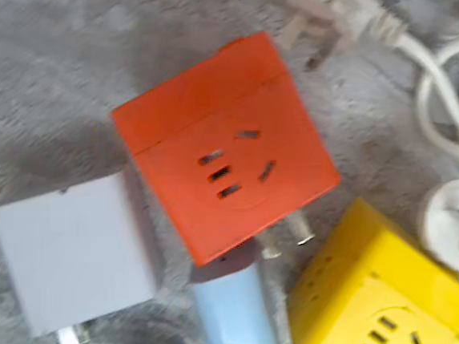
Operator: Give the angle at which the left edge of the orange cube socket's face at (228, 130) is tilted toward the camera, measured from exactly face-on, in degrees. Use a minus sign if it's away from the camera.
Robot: -2
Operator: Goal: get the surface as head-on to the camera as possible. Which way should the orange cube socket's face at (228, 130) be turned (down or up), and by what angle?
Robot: Turn it up by 7 degrees.
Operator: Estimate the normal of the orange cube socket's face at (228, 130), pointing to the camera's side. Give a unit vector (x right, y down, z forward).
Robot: x=-0.04, y=0.18, z=-0.98
